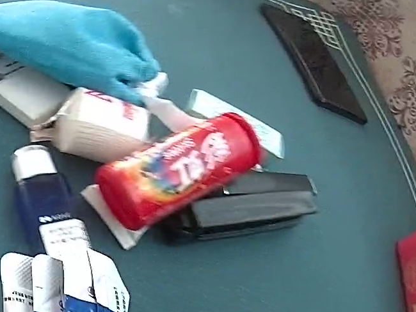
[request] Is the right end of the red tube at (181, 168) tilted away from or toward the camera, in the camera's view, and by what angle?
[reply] Away by 33°
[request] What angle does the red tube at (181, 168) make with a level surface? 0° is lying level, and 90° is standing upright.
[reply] 8°
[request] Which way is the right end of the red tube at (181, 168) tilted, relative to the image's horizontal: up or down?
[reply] Up
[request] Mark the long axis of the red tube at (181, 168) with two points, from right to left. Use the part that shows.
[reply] (252, 128) and (111, 211)
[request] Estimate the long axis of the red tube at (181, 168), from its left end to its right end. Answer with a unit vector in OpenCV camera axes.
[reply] [0.70, -0.42, 0.58]
